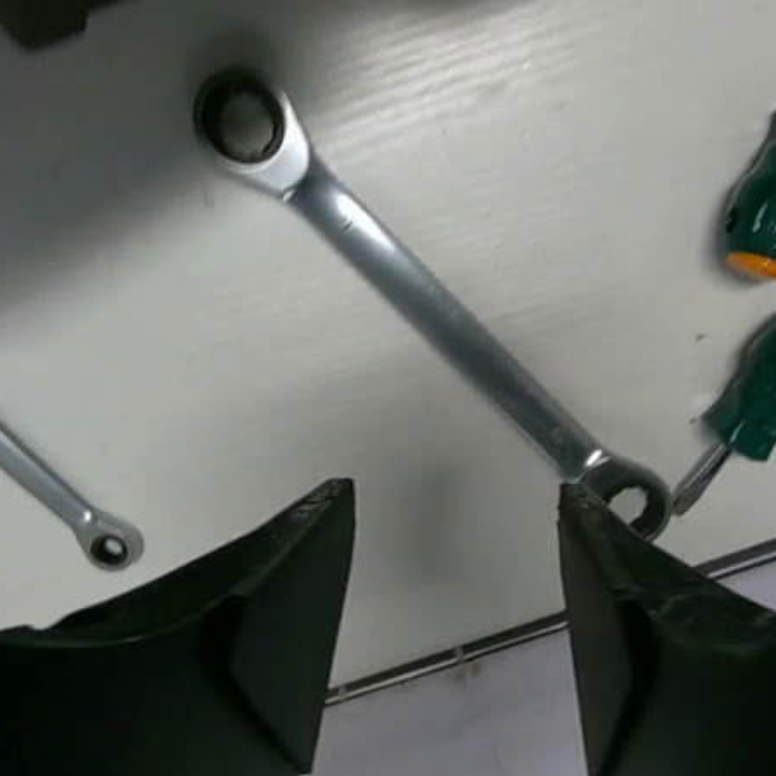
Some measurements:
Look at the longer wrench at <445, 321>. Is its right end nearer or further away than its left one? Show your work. Ends: right <659, 533>; left <205, 83>
Axis, left to right (right, down, forward): x=0.72, y=0.67, z=0.17
Result: Further away
